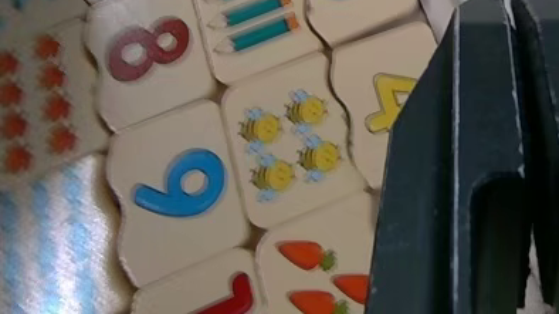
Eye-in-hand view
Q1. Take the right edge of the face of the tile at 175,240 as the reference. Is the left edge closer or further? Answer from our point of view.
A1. further

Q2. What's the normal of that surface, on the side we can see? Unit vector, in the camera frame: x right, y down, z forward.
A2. x=-0.27, y=-0.09, z=-0.96

